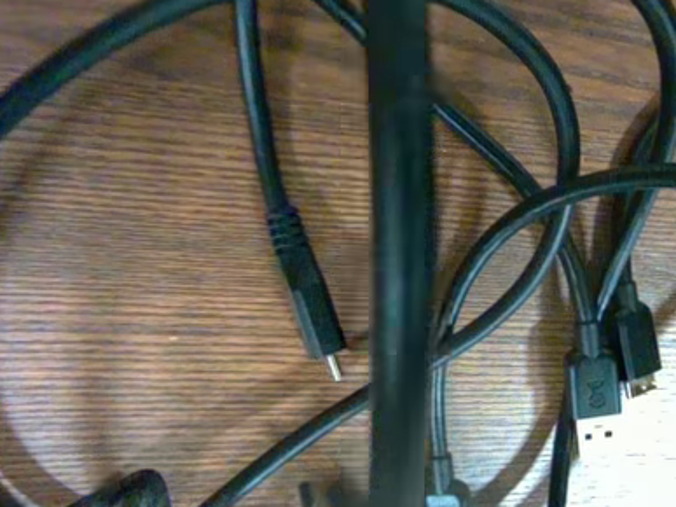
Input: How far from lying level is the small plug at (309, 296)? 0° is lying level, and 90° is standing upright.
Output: 4°.
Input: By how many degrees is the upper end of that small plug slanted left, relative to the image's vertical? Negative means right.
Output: 19
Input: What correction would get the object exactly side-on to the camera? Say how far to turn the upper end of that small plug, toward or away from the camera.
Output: Turn it away from the camera by 3°.
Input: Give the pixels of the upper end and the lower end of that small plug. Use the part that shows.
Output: (278, 210) and (338, 380)
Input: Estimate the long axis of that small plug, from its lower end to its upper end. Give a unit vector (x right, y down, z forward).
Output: (-0.31, -0.95, 0.00)
